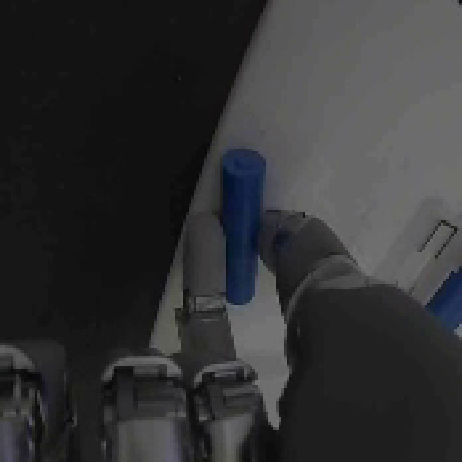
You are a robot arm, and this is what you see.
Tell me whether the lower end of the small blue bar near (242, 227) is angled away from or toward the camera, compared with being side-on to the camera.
Away

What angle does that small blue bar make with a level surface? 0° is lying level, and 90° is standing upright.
3 degrees

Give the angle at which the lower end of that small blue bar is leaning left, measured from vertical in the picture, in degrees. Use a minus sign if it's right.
1

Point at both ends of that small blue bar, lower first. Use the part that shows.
(240, 304) and (244, 149)

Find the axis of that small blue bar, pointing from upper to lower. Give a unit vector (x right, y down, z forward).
[0.00, 0.75, 0.67]

